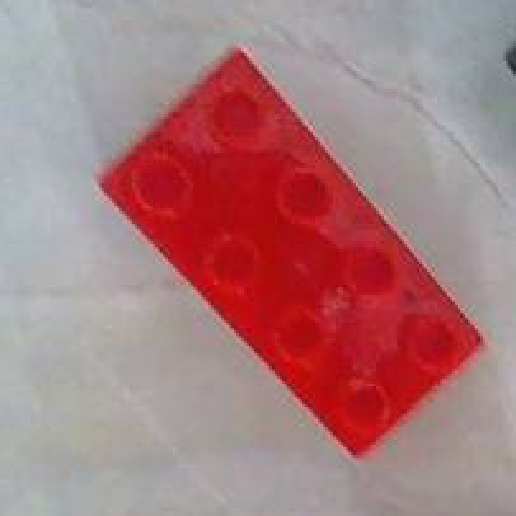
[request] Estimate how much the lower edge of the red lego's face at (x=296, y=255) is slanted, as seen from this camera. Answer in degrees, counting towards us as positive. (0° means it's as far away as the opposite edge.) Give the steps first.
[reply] Normal (right, down, forward): (-0.01, 0.04, -1.00)
Result: -2
